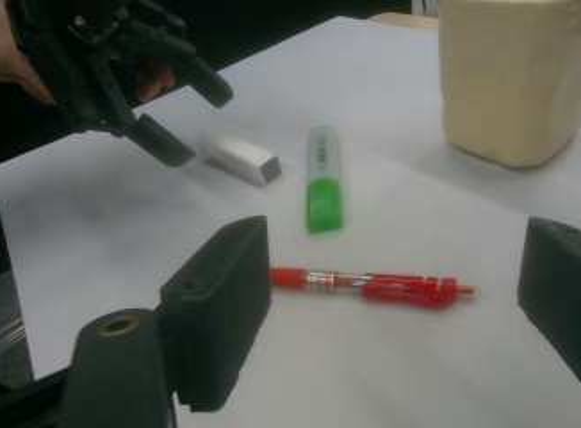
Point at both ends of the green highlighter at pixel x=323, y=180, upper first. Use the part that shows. x=324, y=127 and x=323, y=232
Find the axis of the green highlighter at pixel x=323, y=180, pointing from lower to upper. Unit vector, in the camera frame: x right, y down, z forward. x=0.07, y=-0.68, z=0.73
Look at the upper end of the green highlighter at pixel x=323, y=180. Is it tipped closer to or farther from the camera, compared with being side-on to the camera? Farther
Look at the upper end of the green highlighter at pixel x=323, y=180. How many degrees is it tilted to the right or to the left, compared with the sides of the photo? 0°
